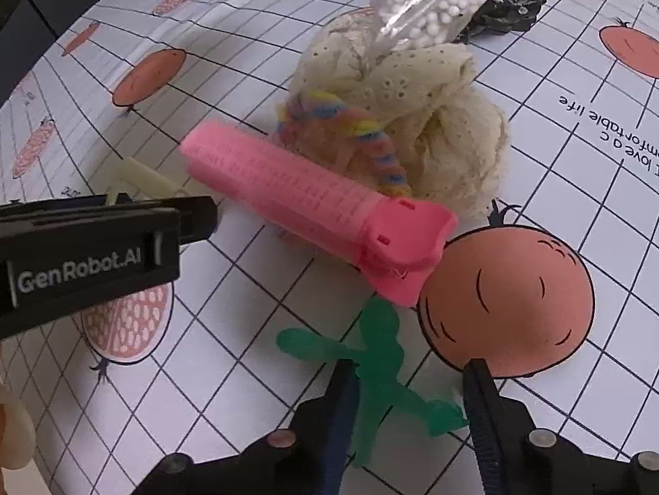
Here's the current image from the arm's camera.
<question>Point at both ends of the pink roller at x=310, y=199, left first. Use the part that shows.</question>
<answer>x=186, y=134 and x=435, y=267</answer>
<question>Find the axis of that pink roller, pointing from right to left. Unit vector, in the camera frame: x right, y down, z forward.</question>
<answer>[-0.81, -0.47, 0.36]</answer>
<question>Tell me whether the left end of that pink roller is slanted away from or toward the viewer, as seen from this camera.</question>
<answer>Away.</answer>
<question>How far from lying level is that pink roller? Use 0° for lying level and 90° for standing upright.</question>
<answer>2 deg.</answer>
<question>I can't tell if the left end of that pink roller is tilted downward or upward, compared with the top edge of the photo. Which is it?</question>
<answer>Up.</answer>
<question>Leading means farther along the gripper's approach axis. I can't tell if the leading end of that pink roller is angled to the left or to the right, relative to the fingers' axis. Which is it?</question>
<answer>Left.</answer>
